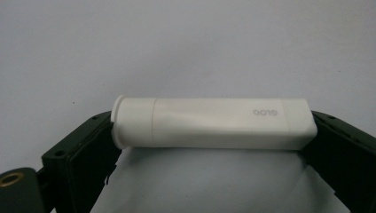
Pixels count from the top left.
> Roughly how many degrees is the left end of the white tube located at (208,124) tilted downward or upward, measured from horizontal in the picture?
up by 2°
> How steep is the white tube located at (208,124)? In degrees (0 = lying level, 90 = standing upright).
3°
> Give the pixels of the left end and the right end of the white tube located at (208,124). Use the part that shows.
(111,121) and (316,127)
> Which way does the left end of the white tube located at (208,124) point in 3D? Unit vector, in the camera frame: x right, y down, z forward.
[-1.00, -0.02, 0.06]
